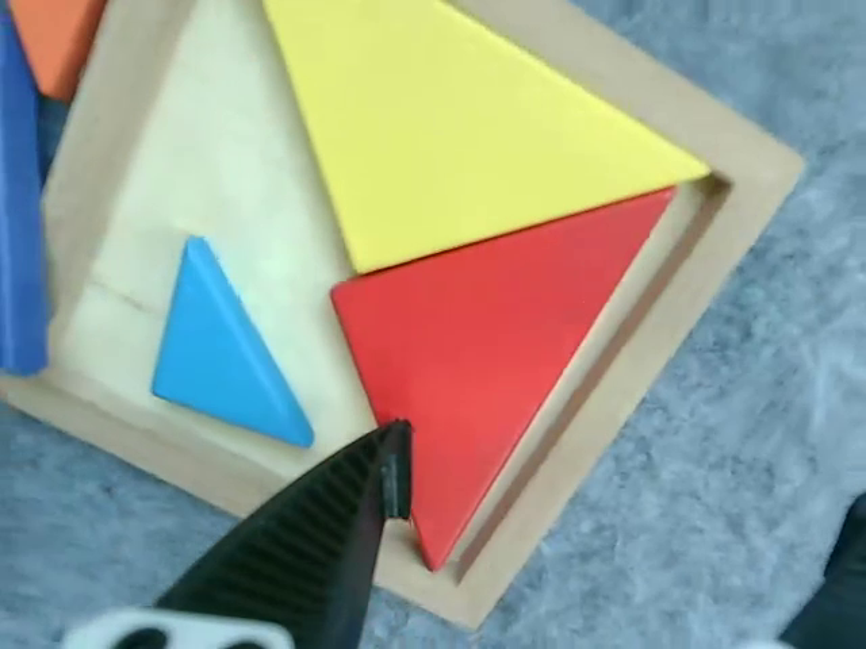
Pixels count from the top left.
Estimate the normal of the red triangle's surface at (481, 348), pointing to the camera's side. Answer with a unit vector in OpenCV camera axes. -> x=-0.07, y=0.30, z=-0.95
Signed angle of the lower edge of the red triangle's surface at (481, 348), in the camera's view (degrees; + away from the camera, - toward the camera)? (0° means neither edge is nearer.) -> 20
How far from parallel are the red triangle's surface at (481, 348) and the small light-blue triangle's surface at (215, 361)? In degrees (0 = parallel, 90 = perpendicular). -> 2°
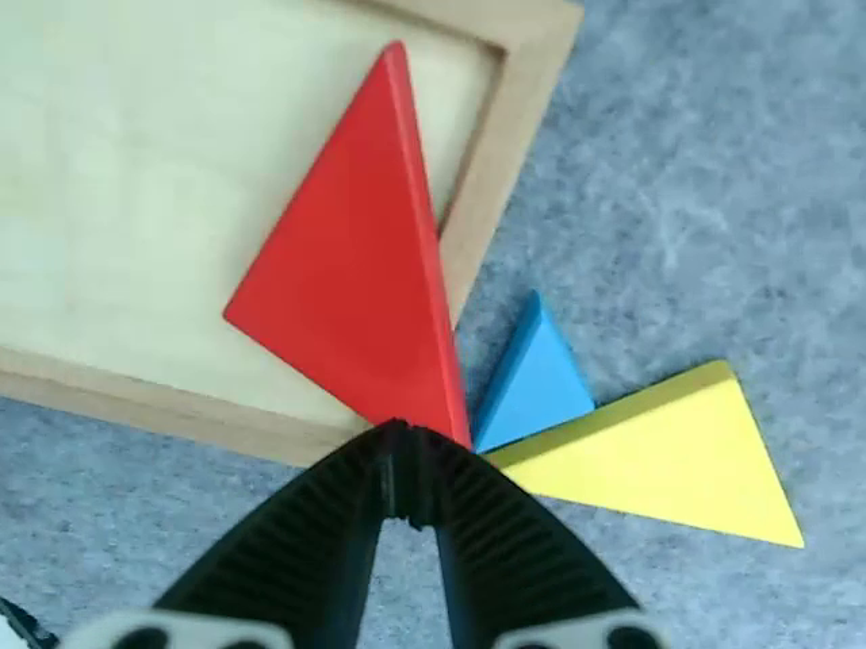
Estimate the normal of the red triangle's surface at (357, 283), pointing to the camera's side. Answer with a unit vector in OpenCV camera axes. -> x=-0.15, y=0.51, z=-0.85
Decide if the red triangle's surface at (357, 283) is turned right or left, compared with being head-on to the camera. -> left
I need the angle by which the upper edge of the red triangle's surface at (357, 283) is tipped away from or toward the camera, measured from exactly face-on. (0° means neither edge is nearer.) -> toward by 28°
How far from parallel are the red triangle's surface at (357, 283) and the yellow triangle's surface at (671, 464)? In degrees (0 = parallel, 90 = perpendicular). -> 7°
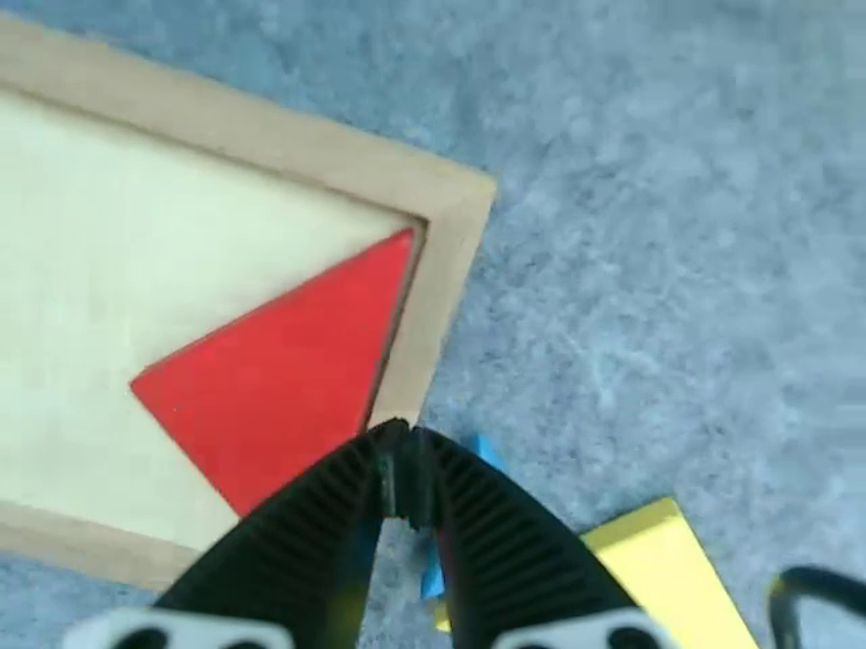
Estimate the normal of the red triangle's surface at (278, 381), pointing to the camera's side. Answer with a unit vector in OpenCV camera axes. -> x=-0.04, y=0.43, z=-0.90
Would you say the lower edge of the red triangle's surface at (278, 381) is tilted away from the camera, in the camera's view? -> yes
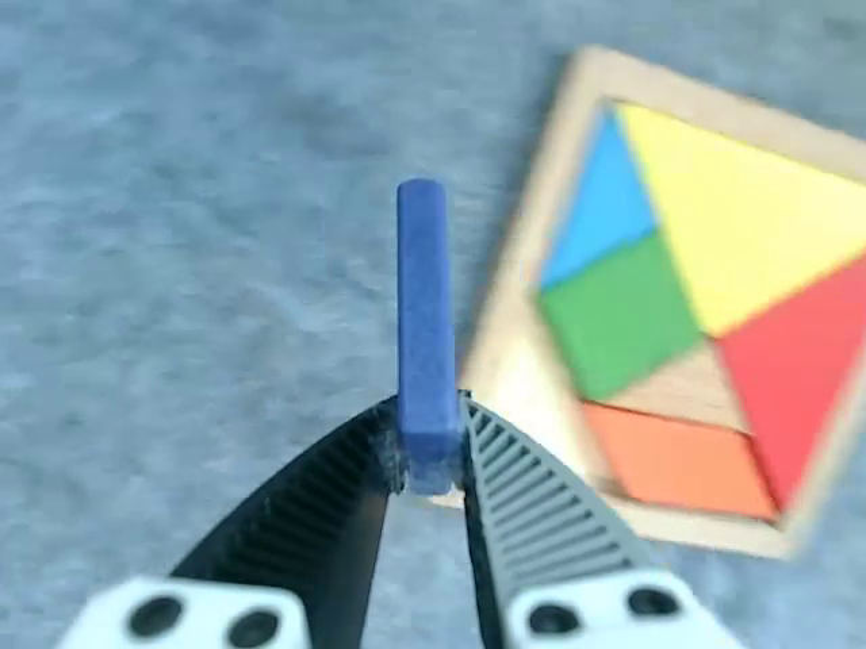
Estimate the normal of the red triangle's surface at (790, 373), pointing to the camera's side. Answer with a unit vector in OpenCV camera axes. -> x=0.18, y=0.26, z=-0.95
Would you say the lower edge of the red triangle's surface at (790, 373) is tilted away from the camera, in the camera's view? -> yes
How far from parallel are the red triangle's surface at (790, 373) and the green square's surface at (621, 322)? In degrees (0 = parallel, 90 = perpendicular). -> 2°
